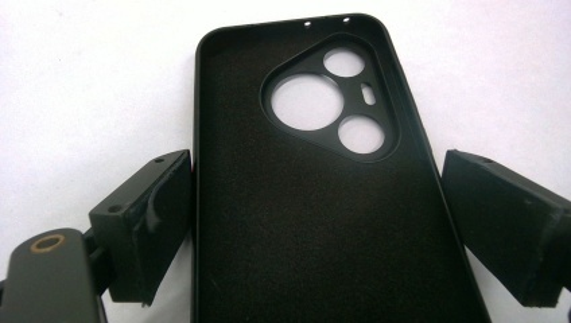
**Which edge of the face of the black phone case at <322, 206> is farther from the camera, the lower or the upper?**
The upper edge.

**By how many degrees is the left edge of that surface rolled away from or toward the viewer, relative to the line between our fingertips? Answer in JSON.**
{"direction": "away", "degrees": 1}

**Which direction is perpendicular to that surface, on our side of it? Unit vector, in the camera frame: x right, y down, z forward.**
x=-0.02, y=-0.43, z=-0.90

